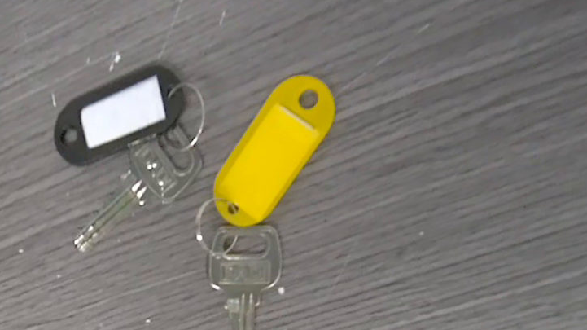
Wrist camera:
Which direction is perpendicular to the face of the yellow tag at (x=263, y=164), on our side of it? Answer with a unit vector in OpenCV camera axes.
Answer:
x=-0.06, y=-0.24, z=-0.97
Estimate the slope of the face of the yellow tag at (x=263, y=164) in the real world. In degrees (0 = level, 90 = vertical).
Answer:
1°.
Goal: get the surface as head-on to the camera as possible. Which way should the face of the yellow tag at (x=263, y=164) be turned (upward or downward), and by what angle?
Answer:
Turn it down by 14°.
